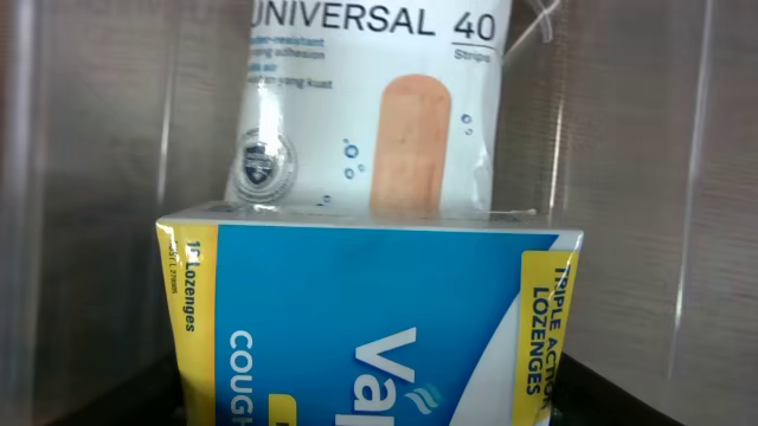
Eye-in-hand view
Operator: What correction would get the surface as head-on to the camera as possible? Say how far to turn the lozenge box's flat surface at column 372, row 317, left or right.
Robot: turn it left by 1 degree
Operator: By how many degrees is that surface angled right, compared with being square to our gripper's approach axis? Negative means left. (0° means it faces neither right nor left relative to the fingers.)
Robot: 2
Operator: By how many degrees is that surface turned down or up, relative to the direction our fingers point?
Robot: up by 18 degrees
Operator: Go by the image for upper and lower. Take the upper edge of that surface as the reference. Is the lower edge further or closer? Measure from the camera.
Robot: further
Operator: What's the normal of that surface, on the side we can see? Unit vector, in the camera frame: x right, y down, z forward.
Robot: x=0.04, y=0.11, z=-0.99
